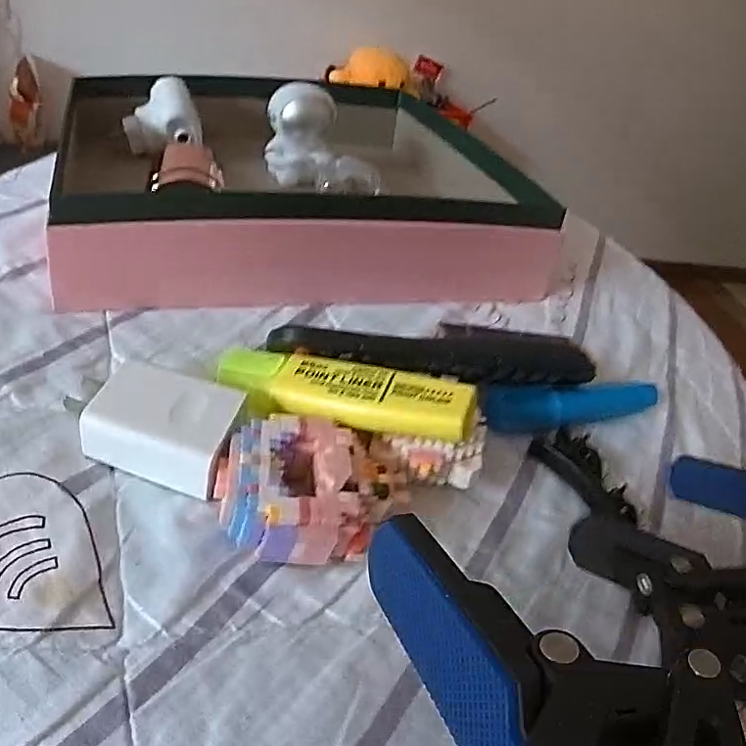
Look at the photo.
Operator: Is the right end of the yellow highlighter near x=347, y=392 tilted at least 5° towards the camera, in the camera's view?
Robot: yep
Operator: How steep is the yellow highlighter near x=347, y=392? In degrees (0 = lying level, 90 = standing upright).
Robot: 17°
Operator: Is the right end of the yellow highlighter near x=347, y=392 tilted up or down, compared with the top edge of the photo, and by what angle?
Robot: down by 12°
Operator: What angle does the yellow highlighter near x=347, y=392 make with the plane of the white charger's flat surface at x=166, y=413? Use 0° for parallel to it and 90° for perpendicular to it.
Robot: 17°
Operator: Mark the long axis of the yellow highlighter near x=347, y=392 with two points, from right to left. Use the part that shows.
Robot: x=475, y=419 and x=218, y=365
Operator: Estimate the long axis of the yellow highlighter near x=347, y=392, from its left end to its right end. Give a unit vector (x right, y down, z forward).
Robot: x=0.92, y=0.17, z=-0.35
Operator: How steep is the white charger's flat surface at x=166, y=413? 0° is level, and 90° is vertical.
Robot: 2°
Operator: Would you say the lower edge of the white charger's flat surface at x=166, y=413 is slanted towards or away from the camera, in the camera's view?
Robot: towards
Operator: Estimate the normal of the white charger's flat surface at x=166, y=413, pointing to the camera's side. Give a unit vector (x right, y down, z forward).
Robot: x=0.22, y=-0.75, z=-0.62
